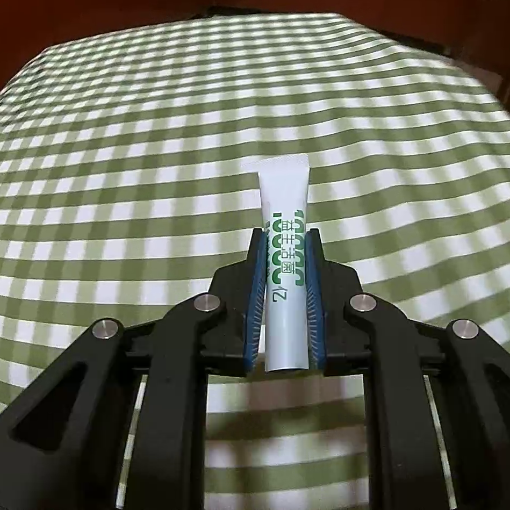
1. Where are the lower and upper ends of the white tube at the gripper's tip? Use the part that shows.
[286, 372] and [286, 155]
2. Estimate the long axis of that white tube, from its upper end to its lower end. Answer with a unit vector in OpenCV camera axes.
x=-0.06, y=0.89, z=-0.45
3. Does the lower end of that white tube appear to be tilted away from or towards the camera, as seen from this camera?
Towards.
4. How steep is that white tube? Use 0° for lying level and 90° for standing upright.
1°.
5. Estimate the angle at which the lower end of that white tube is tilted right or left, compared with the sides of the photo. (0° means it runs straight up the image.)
0°.
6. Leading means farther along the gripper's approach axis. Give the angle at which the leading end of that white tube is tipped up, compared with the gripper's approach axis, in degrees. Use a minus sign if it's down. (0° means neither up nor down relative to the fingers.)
31
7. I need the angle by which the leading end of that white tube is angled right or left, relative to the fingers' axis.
0°.
